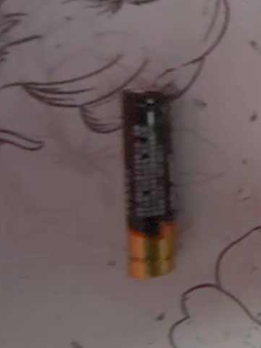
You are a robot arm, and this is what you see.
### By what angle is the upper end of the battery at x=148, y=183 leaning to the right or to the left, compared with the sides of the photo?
2° left

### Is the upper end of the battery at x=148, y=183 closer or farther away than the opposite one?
closer

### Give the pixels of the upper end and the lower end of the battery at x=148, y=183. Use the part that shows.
x=145, y=91 and x=152, y=277

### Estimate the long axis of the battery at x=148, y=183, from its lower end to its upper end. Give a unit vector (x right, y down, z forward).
[-0.07, -0.97, -0.23]

